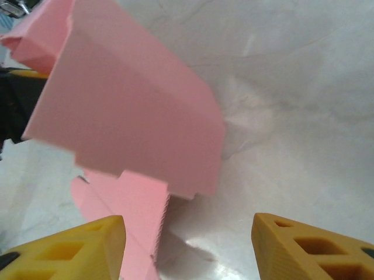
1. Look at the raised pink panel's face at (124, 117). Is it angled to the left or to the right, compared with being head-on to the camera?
right
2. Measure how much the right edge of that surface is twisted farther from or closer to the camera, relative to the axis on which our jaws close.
farther by 49°
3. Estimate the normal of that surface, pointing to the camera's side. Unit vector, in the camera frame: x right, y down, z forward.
(0.76, -0.01, -0.65)
